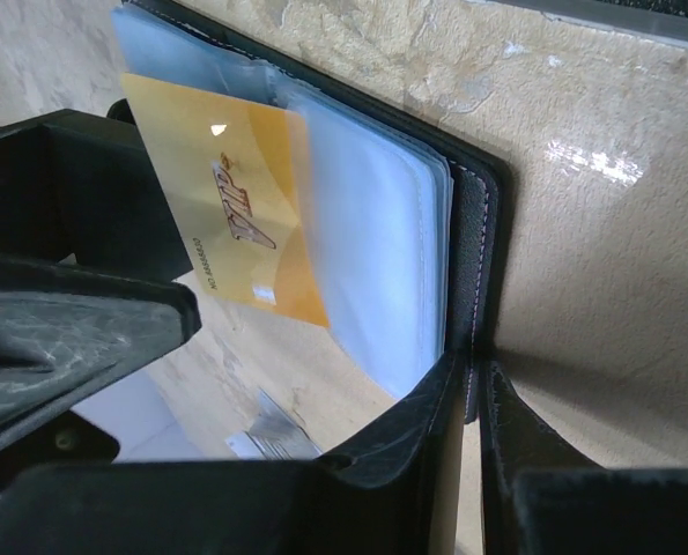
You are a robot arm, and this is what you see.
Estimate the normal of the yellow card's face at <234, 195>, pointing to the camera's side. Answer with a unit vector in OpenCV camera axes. [-0.39, 0.62, -0.68]
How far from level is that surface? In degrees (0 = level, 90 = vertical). 27°
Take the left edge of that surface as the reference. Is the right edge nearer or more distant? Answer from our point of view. Nearer
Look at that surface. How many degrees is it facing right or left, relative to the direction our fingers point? 10° left
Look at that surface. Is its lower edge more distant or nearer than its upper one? More distant
